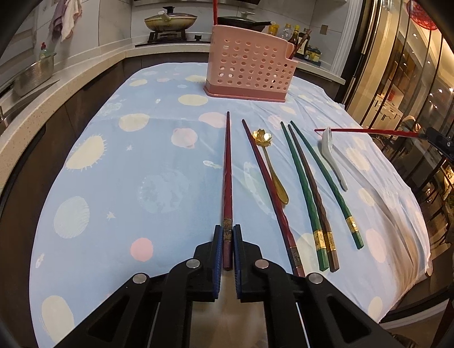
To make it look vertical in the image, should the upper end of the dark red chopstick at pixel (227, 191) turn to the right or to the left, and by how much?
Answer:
0 degrees.
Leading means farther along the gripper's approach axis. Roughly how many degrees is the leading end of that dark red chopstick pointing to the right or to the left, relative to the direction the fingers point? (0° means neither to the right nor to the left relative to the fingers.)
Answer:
Right by 1 degree.
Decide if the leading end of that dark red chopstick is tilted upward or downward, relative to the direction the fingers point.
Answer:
Up.
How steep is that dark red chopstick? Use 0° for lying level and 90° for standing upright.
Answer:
4 degrees.
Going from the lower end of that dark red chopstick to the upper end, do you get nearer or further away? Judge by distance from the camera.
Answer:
Further away.
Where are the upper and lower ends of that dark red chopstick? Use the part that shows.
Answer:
(227, 111) and (227, 271)
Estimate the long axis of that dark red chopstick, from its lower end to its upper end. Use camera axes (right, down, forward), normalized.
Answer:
[0.01, -0.69, 0.73]
